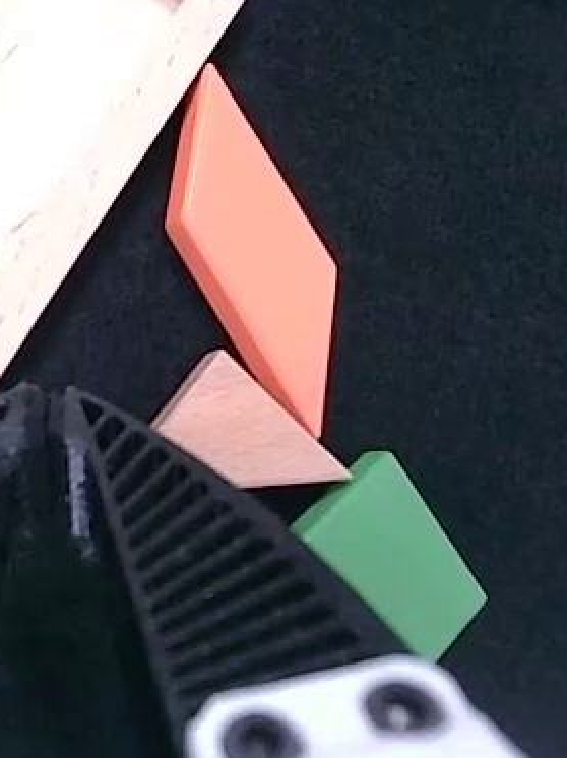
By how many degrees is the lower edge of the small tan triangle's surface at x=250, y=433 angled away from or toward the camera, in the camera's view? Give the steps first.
Normal (right, down, forward): x=0.48, y=-0.14, z=-0.86
Result: 6 degrees toward the camera.
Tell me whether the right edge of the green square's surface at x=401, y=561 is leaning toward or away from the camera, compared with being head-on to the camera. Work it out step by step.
Normal (right, down, forward): x=0.51, y=-0.13, z=-0.85
Result: Away from the camera.
